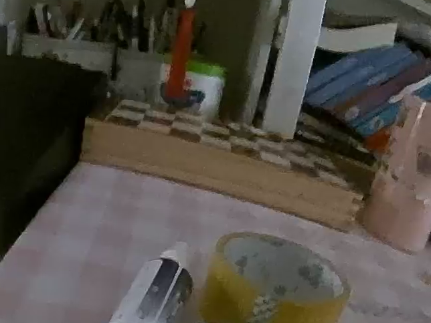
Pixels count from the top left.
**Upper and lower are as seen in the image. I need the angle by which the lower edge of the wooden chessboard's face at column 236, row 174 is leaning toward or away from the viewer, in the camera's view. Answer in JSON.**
{"direction": "away", "degrees": 12}

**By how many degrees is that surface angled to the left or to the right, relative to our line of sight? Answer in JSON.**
{"direction": "right", "degrees": 4}

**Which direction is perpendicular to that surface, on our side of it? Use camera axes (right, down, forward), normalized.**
[0.02, 0.18, -0.98]

